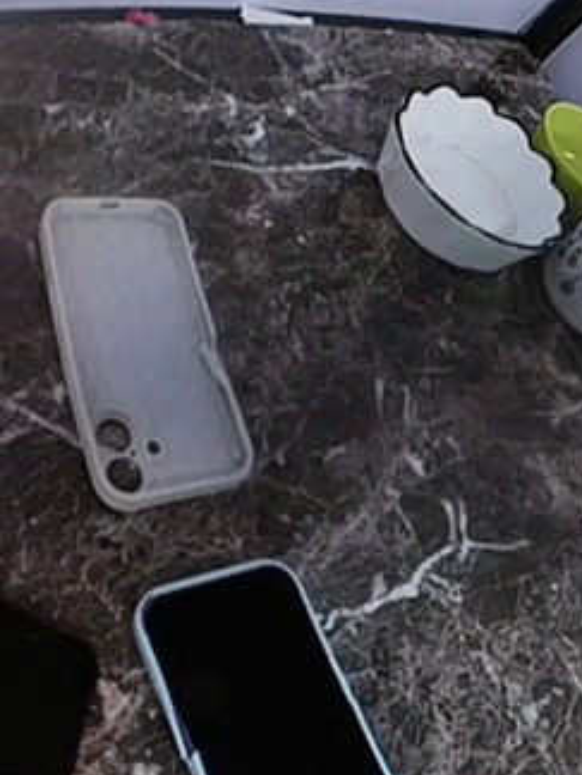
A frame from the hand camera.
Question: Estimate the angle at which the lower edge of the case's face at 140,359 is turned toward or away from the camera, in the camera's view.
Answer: 33° toward

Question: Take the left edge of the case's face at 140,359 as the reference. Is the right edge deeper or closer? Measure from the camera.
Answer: Deeper

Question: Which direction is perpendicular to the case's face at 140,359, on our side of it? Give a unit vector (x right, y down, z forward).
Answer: [0.41, -0.49, -0.77]

